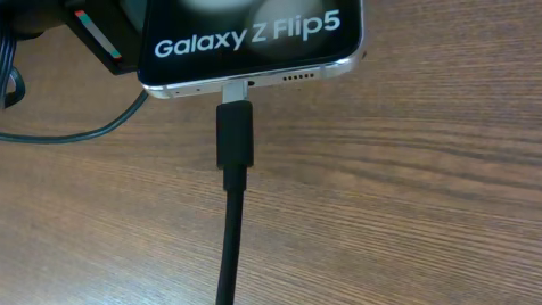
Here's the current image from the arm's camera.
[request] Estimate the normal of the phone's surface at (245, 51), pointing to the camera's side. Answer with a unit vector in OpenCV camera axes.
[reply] [-0.17, -0.37, -0.91]
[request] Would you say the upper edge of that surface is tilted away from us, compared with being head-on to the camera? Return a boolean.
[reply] True
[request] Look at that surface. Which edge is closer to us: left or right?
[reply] The right edge
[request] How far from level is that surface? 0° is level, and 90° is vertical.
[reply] 18 deg
